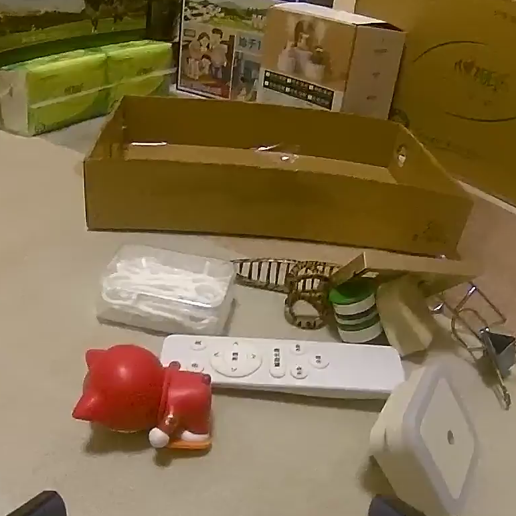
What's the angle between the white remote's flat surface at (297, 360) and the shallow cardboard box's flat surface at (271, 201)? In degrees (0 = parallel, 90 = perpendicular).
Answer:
89 deg
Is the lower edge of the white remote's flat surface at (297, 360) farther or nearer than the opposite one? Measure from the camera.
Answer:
nearer
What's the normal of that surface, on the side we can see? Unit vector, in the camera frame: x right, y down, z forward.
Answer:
x=0.06, y=-0.82, z=-0.58
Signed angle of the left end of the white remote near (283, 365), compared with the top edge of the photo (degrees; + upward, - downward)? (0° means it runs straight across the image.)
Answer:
6
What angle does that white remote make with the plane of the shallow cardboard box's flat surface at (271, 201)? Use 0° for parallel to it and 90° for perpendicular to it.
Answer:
8 deg
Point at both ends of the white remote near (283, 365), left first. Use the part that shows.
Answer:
(161, 353) and (405, 377)
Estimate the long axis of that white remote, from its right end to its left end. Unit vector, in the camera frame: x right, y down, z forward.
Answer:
x=-1.00, y=-0.09, z=0.02
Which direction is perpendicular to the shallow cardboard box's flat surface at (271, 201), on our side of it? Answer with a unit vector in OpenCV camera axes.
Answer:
x=0.08, y=0.56, z=-0.82
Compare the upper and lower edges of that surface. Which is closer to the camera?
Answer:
the upper edge
